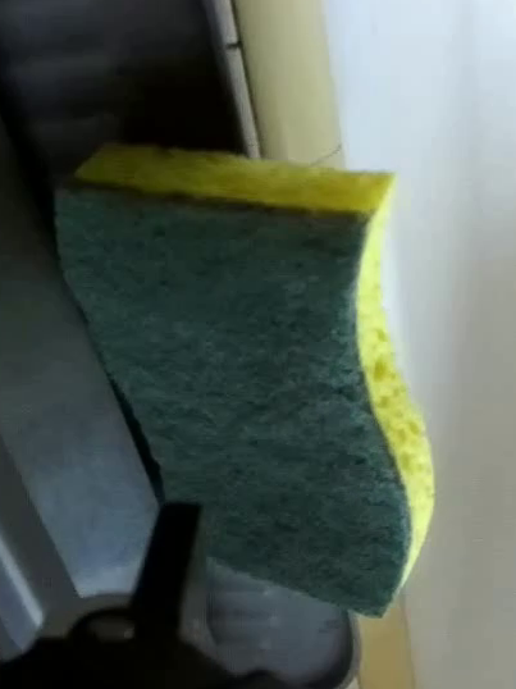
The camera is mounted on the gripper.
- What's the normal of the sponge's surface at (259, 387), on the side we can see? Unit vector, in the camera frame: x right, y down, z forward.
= x=-0.45, y=0.56, z=-0.70
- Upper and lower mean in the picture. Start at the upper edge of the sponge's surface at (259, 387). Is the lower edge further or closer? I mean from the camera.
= Further
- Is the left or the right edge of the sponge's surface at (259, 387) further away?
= Left
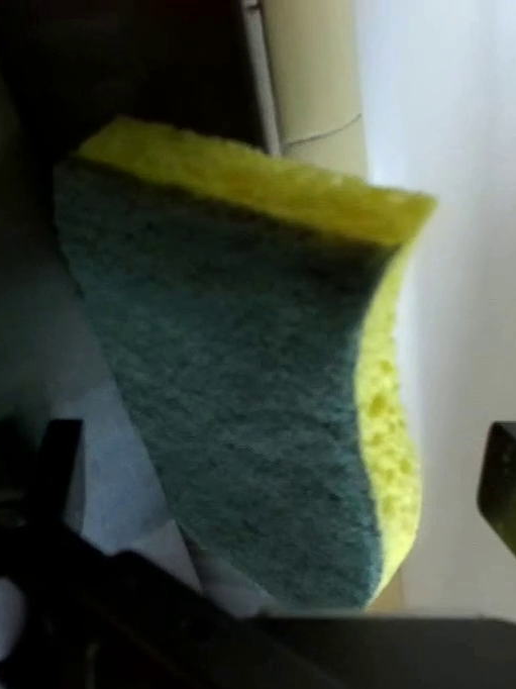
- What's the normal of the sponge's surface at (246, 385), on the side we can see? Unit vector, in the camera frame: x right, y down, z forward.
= x=-0.55, y=0.58, z=-0.60
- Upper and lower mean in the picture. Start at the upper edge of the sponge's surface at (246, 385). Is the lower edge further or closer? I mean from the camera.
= Further
